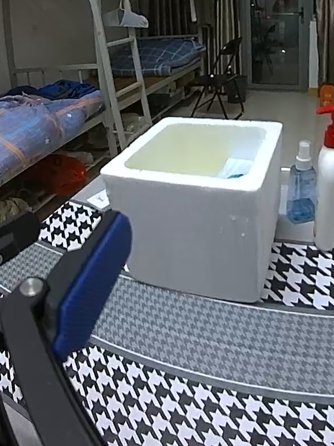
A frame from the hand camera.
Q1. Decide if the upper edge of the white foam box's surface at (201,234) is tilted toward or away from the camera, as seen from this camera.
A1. toward the camera

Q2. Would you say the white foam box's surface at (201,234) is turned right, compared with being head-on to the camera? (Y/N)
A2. N

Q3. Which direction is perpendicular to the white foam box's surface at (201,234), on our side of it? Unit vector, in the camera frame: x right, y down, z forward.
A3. (-0.39, 0.59, -0.71)

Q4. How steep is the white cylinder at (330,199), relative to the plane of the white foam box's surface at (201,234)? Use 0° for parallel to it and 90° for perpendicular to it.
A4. 5 deg

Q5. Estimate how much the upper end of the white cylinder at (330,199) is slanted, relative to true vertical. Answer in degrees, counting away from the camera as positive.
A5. 4

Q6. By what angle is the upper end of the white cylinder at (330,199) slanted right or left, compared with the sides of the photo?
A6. right by 5 deg

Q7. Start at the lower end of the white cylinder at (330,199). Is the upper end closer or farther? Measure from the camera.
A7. closer

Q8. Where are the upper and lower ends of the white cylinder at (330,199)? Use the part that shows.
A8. (333,146) and (325,251)

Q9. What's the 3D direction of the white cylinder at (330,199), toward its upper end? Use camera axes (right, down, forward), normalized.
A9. (-0.12, -0.85, -0.52)

